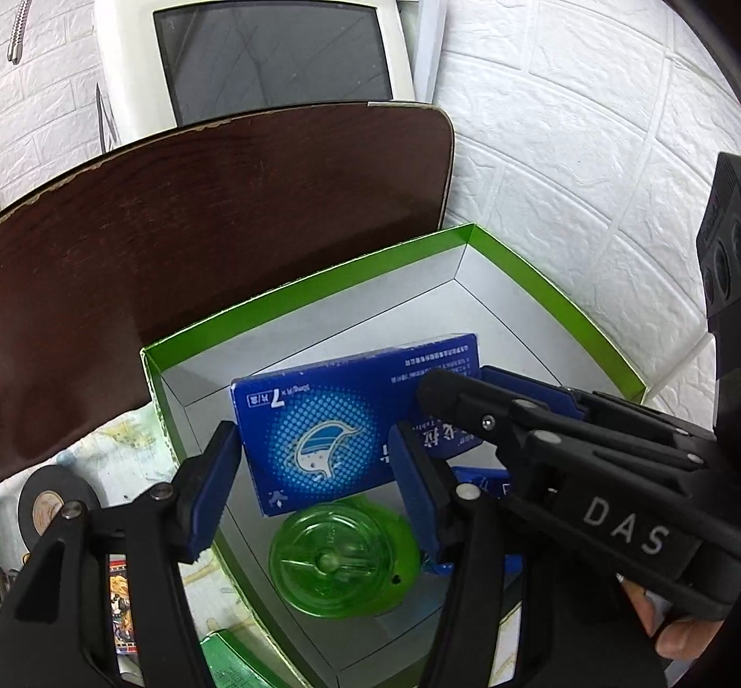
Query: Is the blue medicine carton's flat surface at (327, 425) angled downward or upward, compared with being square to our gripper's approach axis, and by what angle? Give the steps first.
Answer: Normal (right, down, forward): [0.41, -0.06, -0.91]
Fingers: [-0.15, -0.25, 0.96]
Result: 18° up
